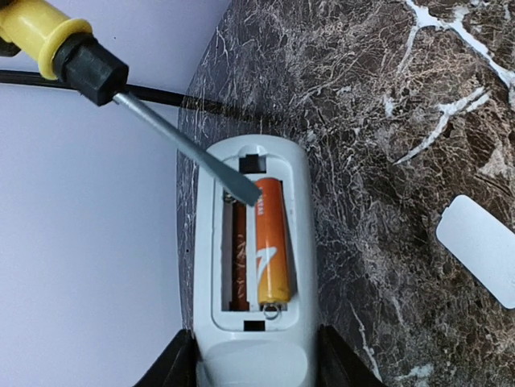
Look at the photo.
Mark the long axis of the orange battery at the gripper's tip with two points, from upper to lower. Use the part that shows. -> (268, 178) and (273, 304)
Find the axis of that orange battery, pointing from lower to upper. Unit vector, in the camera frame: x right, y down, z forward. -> (-0.02, -0.91, 0.41)
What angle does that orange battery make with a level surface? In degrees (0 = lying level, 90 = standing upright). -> 5°
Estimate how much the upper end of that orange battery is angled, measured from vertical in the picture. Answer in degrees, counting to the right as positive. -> -2
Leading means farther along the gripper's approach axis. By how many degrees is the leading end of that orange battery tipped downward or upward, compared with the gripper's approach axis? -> 42° up
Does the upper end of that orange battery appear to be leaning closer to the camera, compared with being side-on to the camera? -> no
